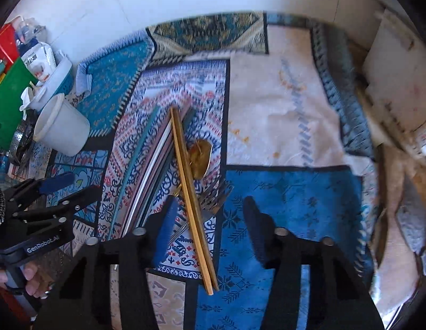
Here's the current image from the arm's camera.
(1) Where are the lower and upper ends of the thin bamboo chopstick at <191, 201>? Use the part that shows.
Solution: <214, 294> and <173, 106>
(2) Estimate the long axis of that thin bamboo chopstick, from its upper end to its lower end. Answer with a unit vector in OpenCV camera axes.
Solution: [0.23, 0.93, -0.29]
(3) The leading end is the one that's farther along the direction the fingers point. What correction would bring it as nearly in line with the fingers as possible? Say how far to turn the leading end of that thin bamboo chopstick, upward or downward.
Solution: turn it down by 56 degrees
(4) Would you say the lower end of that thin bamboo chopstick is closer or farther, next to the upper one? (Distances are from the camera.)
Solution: closer
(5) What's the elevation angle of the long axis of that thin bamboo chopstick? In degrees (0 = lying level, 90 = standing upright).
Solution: 2 degrees
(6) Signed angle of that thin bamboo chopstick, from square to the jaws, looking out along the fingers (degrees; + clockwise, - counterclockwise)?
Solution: -16
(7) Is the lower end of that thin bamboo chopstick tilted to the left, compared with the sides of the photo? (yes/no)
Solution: no
